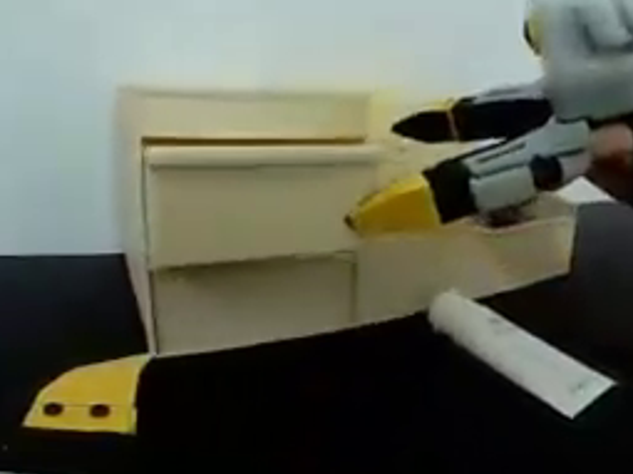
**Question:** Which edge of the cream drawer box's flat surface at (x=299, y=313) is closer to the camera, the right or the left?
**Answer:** left

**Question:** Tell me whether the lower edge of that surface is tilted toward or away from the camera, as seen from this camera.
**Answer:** away

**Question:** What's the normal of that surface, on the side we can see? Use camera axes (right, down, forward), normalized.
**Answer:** (0.42, 0.26, -0.87)

